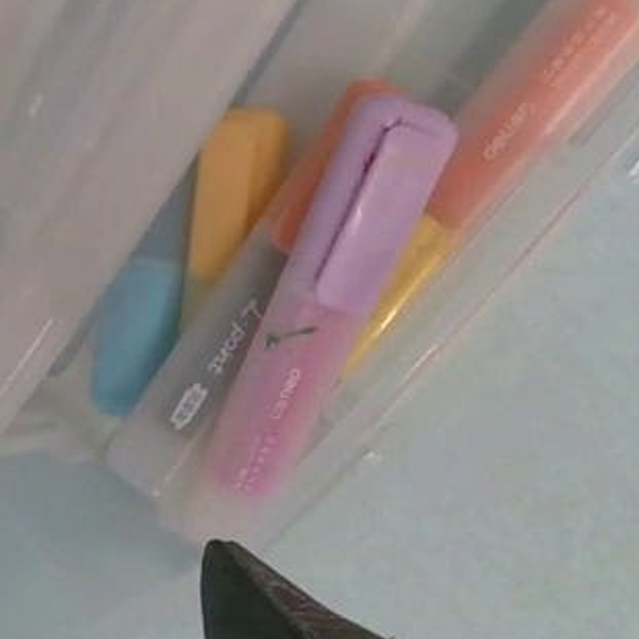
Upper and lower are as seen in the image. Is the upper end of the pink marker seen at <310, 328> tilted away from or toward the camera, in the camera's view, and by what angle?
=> 19 deg toward the camera
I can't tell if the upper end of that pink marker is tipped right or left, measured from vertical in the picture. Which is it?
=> Right
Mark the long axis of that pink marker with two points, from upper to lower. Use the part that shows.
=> <414, 100> and <218, 531>
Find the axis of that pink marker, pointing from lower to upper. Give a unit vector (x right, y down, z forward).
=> x=0.37, y=-0.88, z=-0.29
